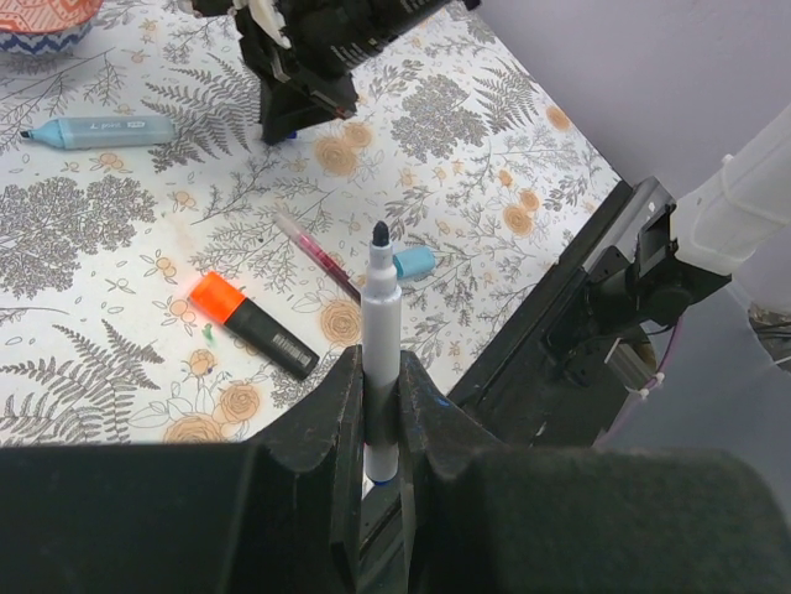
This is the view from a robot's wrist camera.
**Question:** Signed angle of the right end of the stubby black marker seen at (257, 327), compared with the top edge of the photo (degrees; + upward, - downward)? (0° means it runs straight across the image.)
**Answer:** -37

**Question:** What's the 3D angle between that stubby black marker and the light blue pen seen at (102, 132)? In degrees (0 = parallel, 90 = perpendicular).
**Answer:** 54 degrees

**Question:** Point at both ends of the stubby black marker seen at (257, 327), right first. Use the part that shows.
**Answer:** (312, 369) and (199, 283)

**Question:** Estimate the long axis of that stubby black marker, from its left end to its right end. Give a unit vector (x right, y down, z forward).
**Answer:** [0.76, 0.62, 0.18]

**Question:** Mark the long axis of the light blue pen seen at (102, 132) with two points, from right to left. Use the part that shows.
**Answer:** (174, 130) and (20, 134)

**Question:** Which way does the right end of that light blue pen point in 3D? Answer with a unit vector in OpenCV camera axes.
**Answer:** [0.81, -0.21, 0.54]

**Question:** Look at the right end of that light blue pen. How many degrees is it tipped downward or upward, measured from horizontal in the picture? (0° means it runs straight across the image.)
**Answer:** up by 2 degrees

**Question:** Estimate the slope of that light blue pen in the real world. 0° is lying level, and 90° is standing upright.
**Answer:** 0 degrees

